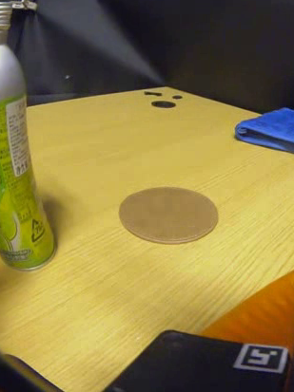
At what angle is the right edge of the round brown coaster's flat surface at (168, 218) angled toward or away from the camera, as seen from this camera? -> Toward by 1°.
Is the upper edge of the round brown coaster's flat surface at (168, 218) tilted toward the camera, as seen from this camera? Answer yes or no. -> No.
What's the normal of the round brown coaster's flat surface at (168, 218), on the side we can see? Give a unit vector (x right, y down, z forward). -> (-0.02, -0.85, -0.52)
